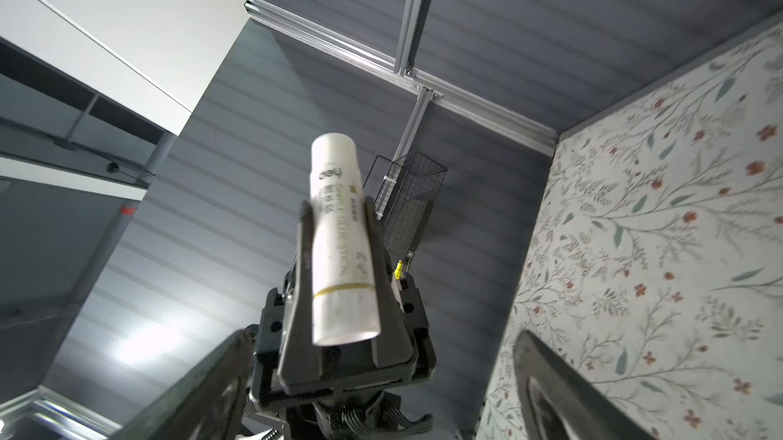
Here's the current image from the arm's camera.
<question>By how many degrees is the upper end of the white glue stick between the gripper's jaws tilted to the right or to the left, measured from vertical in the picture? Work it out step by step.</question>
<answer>Ends: upper (x=332, y=133); lower (x=348, y=343)
Result: 4° to the left</answer>
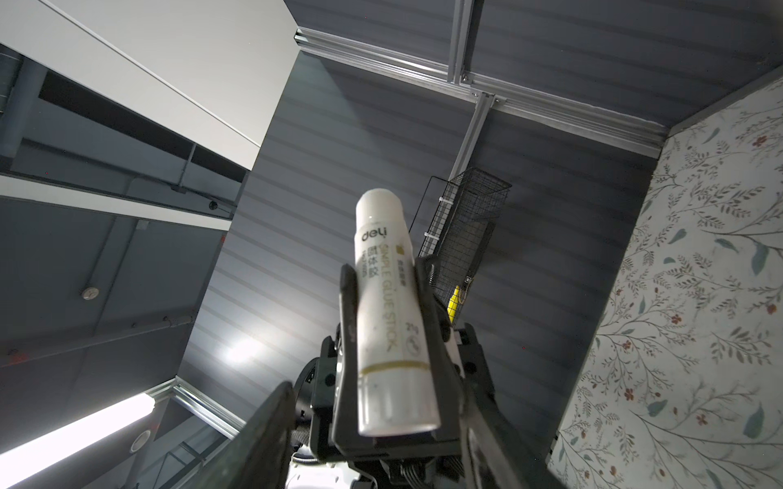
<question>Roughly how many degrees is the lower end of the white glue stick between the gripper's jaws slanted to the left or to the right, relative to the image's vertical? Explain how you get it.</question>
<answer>Ends: lower (x=396, y=435); upper (x=381, y=188)
Result: 3° to the right</answer>
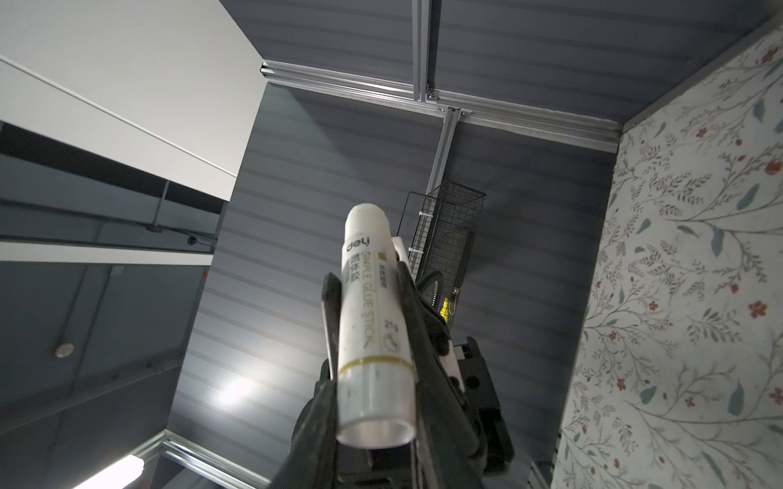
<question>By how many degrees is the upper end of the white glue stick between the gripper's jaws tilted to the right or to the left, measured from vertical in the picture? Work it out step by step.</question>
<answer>Ends: upper (x=365, y=203); lower (x=379, y=448)
Result: 3° to the left</answer>
